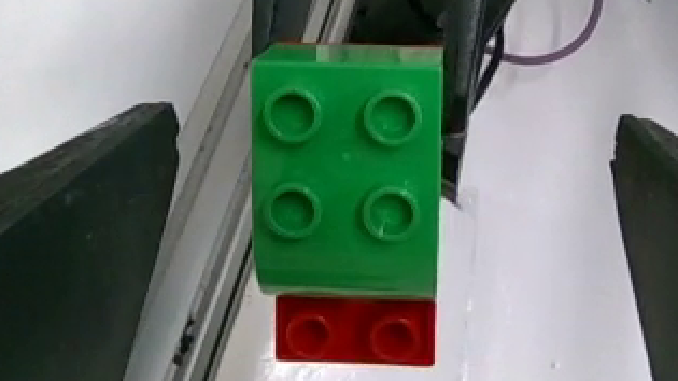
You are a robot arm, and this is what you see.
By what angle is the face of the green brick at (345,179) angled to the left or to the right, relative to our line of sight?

Left by 6 degrees.

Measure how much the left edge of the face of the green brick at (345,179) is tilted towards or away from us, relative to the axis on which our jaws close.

0 degrees.

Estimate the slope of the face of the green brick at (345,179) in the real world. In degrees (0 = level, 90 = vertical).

56 degrees.

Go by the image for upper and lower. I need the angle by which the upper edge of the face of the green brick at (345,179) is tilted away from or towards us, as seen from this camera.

Towards by 19 degrees.

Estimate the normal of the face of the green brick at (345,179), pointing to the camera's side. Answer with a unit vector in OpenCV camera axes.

(-0.11, 0.33, -0.94)

